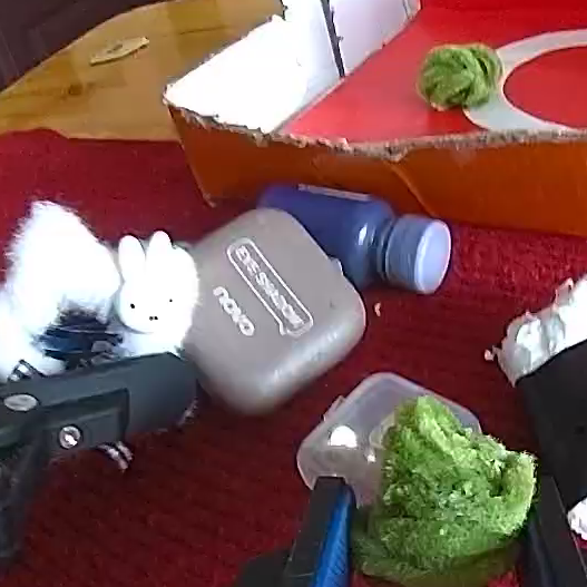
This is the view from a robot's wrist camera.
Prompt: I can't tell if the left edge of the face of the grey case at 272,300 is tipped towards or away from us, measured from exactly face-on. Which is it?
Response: towards

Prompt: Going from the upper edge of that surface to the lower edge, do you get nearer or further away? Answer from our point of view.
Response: nearer

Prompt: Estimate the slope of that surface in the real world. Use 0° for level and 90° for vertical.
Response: 42 degrees

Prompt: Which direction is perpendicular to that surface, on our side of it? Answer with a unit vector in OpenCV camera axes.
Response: x=0.23, y=-0.36, z=-0.90

